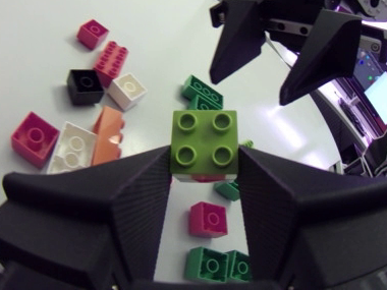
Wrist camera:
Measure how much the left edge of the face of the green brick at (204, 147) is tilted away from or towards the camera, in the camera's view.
3 degrees away

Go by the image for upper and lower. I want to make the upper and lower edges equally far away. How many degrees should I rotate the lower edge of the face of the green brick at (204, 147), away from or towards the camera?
turn it 18 degrees away from the camera

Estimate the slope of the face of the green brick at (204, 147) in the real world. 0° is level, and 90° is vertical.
44 degrees

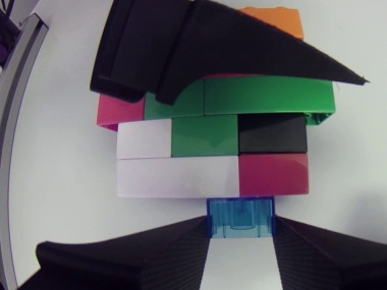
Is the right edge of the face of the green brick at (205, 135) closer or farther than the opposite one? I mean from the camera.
closer

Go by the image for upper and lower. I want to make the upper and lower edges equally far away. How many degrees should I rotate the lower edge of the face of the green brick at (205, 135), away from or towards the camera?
turn it 15 degrees away from the camera

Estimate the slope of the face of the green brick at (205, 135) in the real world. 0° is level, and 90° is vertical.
5 degrees

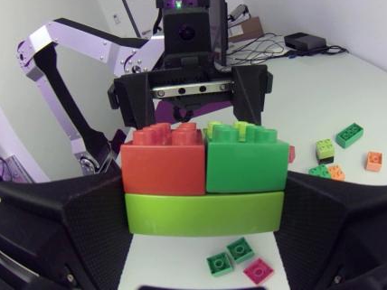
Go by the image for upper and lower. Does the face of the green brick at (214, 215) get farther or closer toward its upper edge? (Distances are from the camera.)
closer

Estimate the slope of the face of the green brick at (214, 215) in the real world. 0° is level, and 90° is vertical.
68 degrees

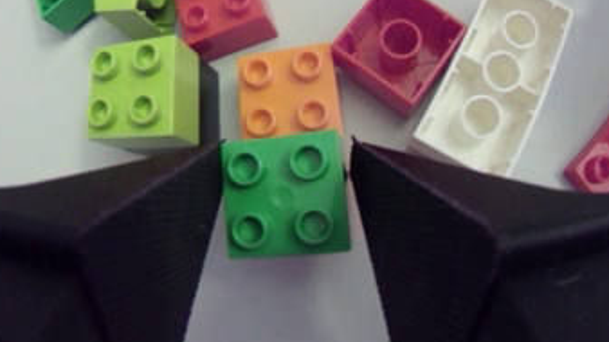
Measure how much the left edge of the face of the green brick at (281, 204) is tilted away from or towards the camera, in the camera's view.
6 degrees away

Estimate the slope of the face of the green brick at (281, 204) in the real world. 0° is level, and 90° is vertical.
10 degrees

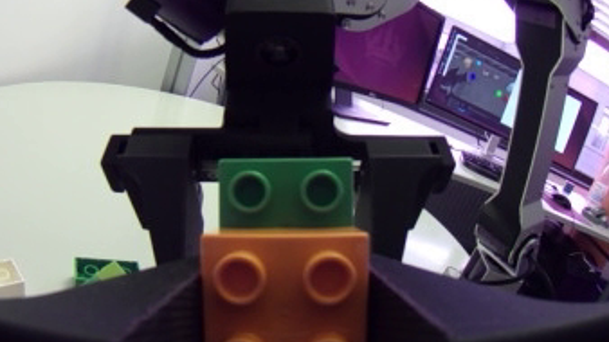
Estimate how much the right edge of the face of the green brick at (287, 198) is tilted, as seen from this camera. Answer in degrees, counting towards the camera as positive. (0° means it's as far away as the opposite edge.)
3

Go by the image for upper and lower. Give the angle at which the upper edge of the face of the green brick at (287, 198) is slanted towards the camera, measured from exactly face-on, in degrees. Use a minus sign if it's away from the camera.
7

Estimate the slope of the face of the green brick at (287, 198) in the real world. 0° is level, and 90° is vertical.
73 degrees

